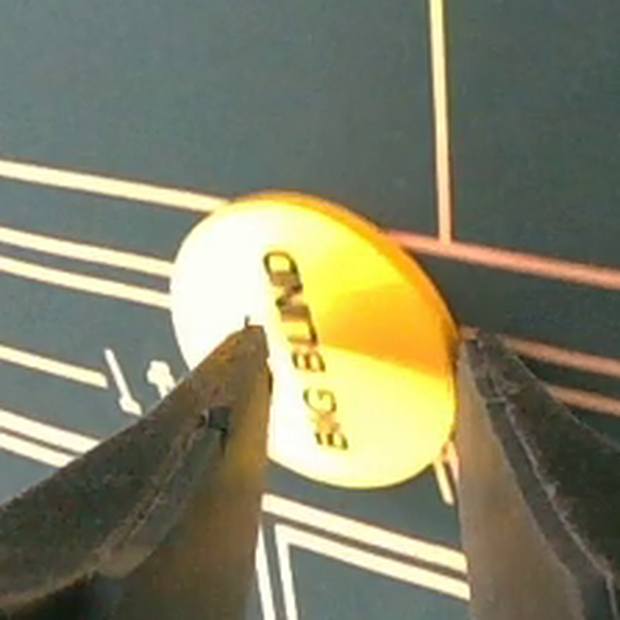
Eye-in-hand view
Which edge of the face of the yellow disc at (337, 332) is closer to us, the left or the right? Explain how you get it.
Normal (right, down, forward): (-0.49, 0.50, -0.71)
Result: right

